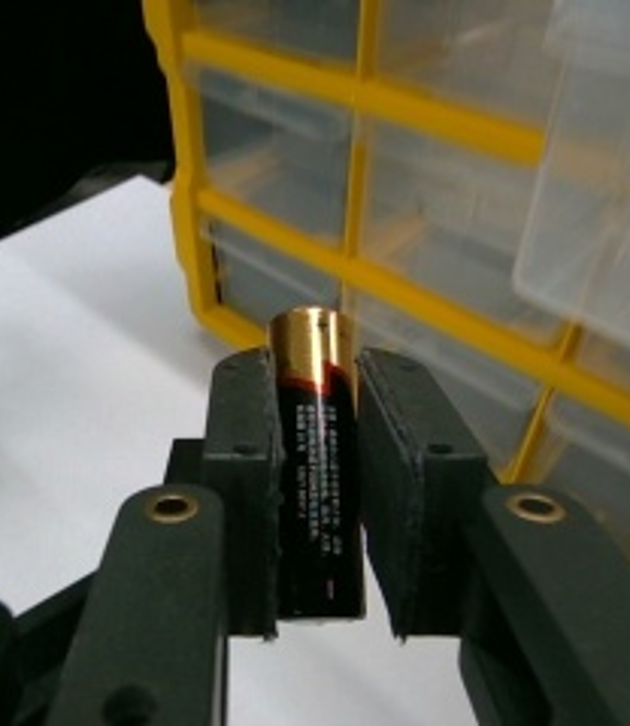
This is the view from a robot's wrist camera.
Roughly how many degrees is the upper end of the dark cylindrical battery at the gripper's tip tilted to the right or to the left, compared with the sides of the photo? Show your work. Ends: upper <313, 309>; lower <325, 618>
Result: 2° to the left
